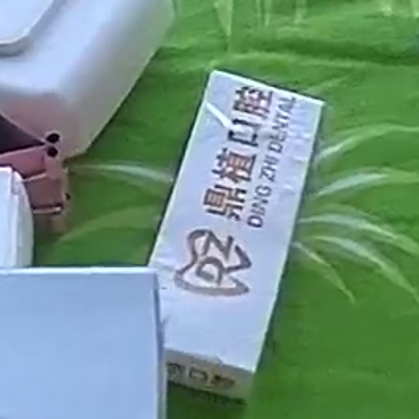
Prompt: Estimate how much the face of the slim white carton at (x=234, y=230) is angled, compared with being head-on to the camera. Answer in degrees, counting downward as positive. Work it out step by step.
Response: Normal (right, down, forward): x=0.05, y=-0.55, z=-0.84
Result: -32

